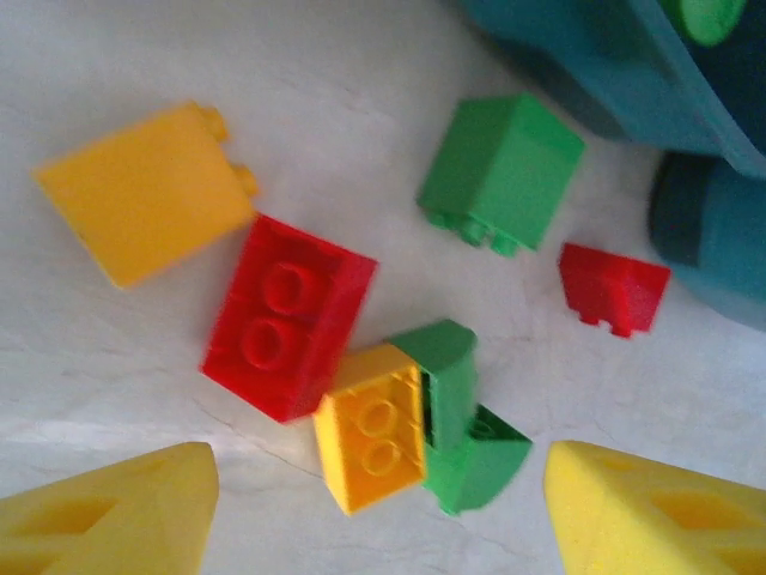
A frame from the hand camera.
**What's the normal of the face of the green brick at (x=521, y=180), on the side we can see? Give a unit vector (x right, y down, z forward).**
(0.46, 0.26, -0.85)

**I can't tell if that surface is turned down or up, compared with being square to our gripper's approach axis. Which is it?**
Up

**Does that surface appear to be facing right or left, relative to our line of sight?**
Right

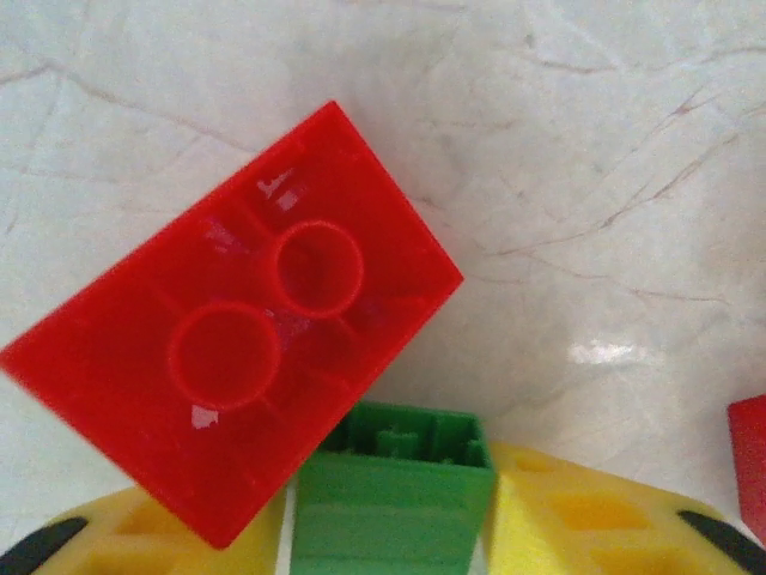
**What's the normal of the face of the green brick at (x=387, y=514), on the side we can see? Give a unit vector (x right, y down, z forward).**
(0.10, 0.32, -0.94)

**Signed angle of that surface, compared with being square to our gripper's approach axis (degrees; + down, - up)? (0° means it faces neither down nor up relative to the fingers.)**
-7

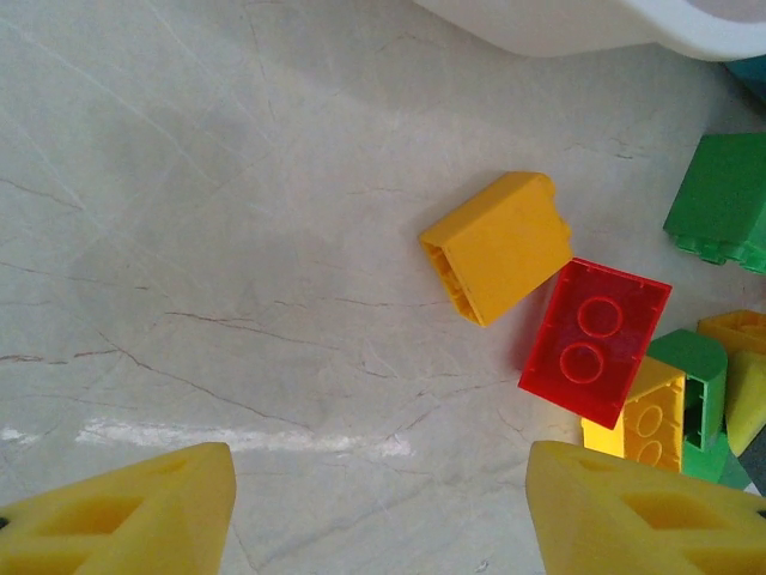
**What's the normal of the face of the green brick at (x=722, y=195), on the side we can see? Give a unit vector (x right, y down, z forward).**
(-0.87, -0.25, -0.43)

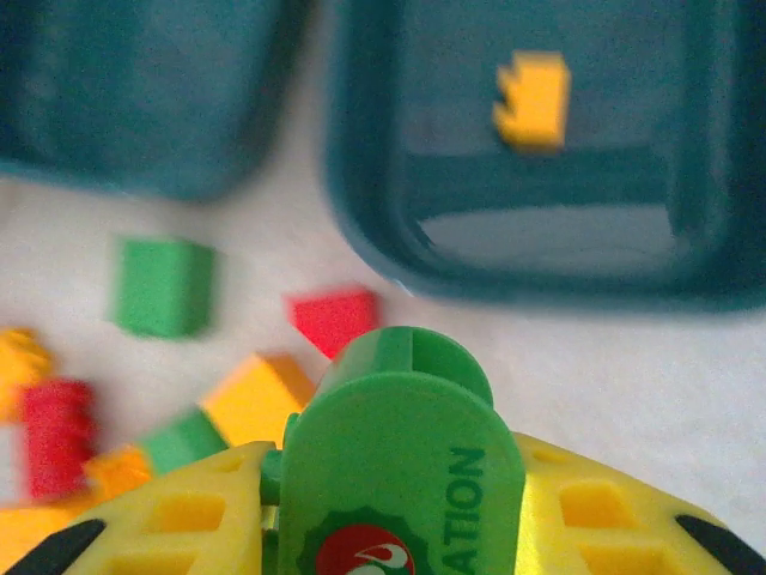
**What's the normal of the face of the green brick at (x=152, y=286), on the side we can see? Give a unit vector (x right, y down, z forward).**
(-0.16, -0.07, -0.98)

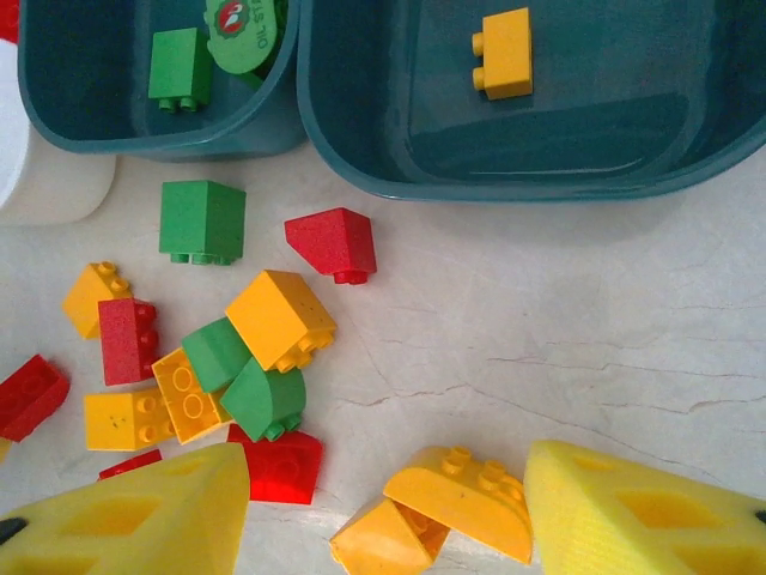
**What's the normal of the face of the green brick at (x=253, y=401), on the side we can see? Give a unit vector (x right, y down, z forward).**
(-0.33, -0.04, -0.94)

